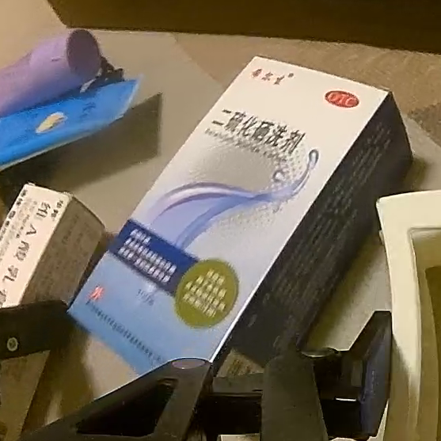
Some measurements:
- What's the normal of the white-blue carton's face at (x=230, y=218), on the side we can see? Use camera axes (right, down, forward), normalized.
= x=-0.45, y=-0.50, z=-0.74
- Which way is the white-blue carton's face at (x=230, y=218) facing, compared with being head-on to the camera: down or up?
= Up.
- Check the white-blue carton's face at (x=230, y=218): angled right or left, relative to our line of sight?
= Left.
